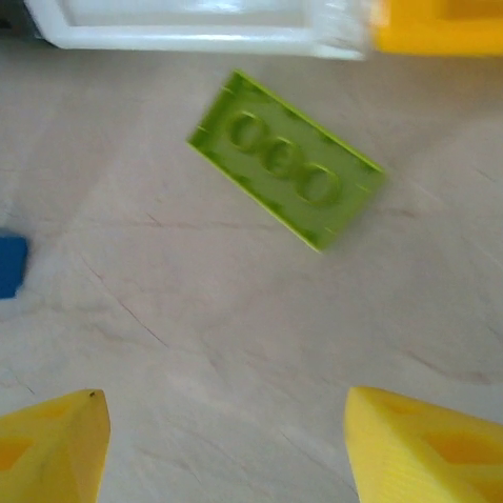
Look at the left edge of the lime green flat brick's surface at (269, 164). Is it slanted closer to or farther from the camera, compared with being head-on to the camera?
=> farther from the camera
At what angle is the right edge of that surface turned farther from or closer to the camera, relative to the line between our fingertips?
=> 25 deg closer to the camera
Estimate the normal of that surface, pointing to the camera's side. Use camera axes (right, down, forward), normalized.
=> [-0.36, 0.01, -0.93]
